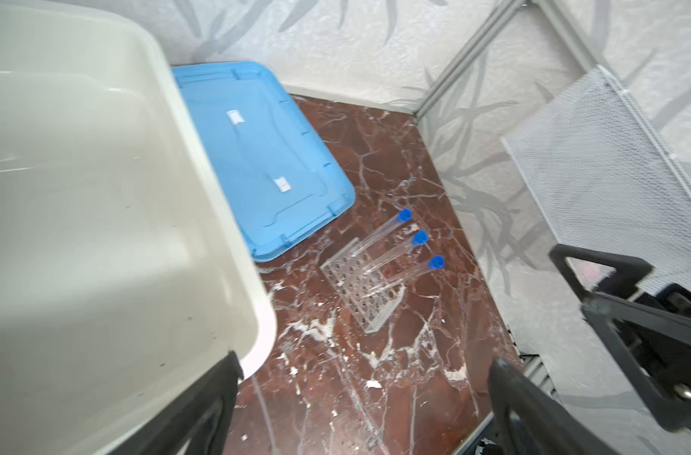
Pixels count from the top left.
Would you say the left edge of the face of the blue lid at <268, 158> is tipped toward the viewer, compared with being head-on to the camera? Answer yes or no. yes
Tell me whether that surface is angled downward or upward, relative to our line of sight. up
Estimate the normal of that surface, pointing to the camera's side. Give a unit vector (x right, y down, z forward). [0.46, -0.37, -0.81]
